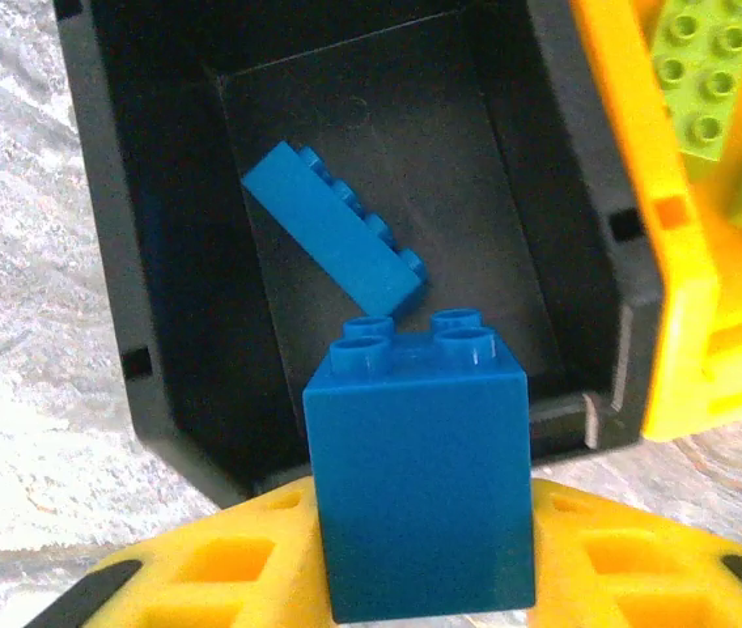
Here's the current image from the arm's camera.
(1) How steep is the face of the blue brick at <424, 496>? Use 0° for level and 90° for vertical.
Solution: 12°.
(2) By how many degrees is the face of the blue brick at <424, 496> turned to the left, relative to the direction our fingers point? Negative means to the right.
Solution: 0
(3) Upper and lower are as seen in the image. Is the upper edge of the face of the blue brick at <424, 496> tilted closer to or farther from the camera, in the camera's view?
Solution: Closer to the camera.
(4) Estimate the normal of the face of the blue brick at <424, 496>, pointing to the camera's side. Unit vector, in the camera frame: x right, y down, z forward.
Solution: x=-0.11, y=0.12, z=-0.99
